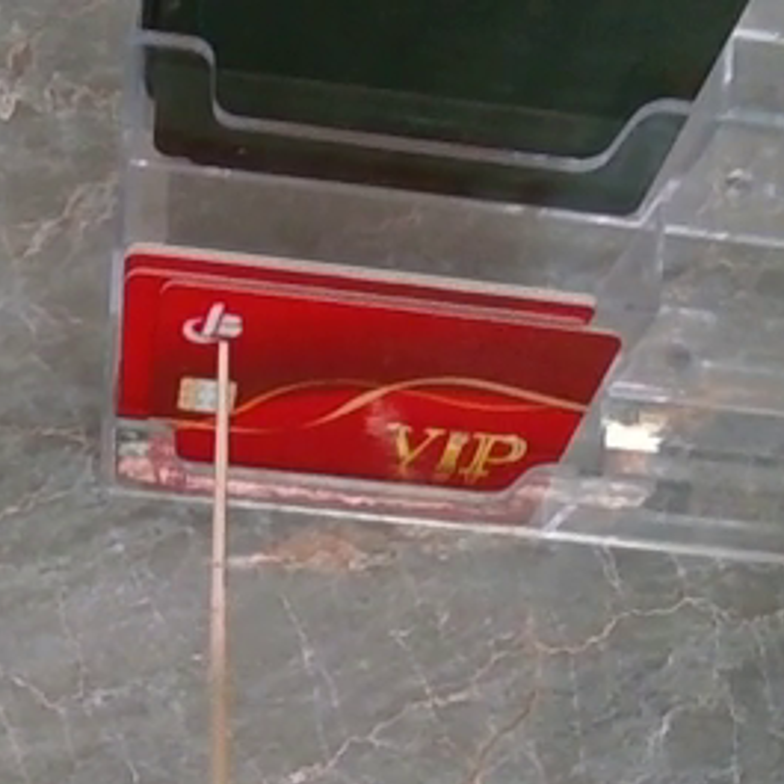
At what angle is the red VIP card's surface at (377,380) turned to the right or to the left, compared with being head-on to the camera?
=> 5° to the right
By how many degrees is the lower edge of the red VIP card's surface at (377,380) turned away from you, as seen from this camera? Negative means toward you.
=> 45
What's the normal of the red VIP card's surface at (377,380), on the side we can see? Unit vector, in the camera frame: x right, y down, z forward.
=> [0.07, 0.71, -0.70]
